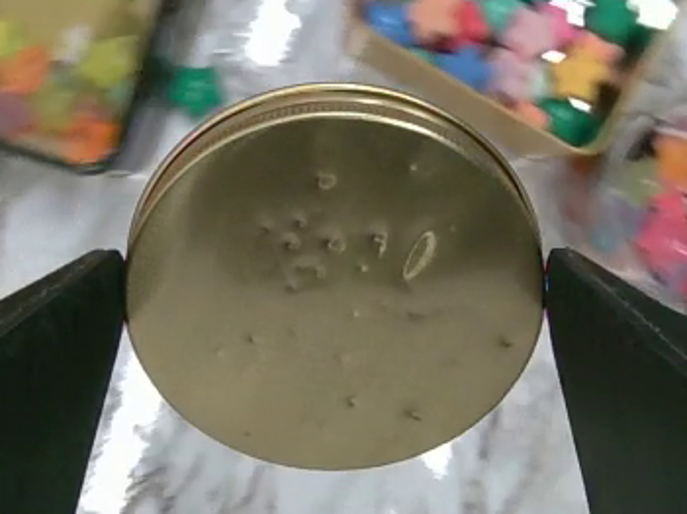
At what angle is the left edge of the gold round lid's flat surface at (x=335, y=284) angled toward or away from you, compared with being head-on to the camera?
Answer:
0 deg
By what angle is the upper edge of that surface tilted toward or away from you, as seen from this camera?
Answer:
Toward by 28 deg
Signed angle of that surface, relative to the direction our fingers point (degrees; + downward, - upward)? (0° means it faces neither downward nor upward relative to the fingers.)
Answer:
-31
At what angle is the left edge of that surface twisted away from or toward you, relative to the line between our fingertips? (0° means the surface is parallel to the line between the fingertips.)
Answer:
Toward by 2 deg
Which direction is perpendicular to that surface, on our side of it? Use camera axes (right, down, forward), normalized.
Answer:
(0.01, 0.44, -0.90)
